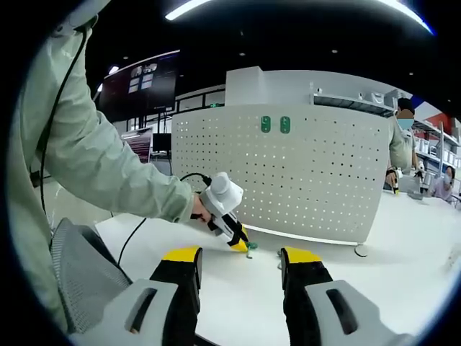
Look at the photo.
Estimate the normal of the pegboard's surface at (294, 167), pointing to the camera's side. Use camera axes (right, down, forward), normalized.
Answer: [-0.47, 0.18, -0.86]
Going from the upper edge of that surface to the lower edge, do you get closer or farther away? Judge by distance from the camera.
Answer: Farther away.
